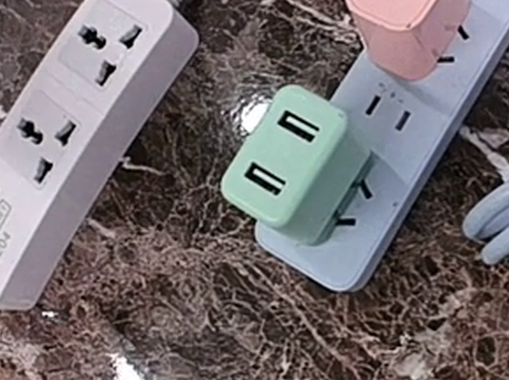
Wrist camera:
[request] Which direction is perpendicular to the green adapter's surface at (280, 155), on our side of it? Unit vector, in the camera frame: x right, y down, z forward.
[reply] [-0.36, -0.20, -0.91]
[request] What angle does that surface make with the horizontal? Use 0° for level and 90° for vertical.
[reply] 2°
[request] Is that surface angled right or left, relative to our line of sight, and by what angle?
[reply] left by 19°
